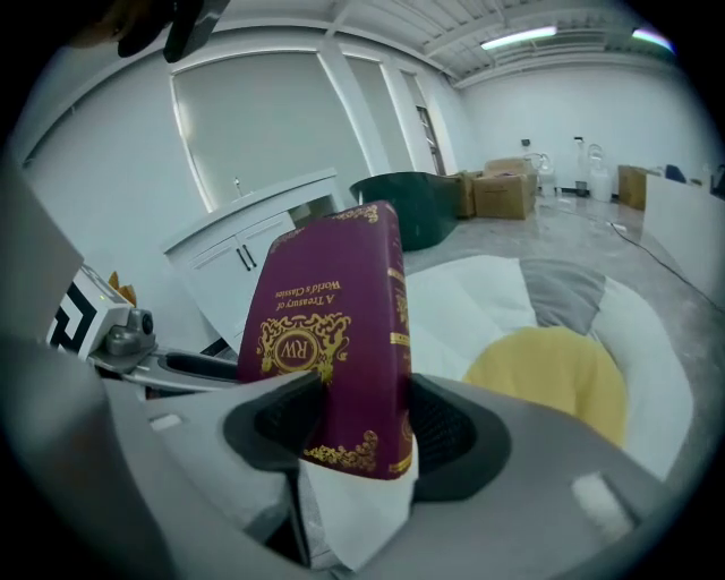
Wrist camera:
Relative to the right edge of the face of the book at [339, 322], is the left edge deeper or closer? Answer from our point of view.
deeper

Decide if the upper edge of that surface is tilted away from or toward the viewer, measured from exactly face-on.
away from the viewer

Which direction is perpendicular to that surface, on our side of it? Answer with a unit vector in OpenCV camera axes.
[-0.36, -0.37, -0.85]

